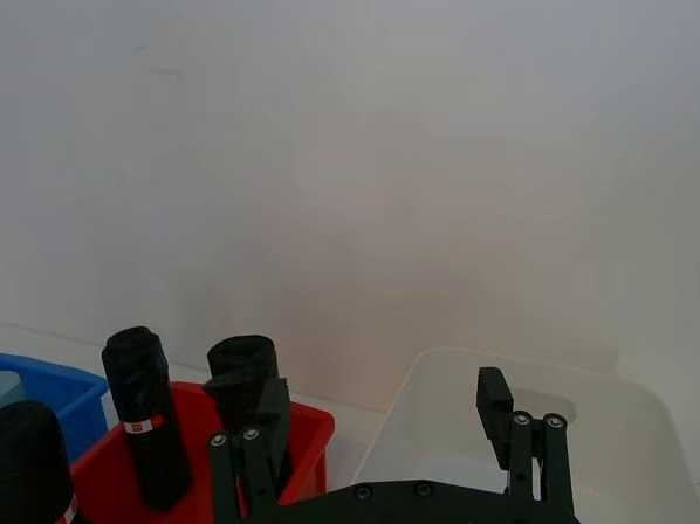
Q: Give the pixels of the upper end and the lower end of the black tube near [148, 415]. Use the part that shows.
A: [125, 330] and [173, 505]
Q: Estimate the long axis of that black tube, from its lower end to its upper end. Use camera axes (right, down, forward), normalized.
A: x=-0.06, y=-0.92, z=-0.40
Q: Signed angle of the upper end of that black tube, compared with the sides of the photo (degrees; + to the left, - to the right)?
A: 15
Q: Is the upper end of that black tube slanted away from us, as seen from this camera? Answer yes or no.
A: no
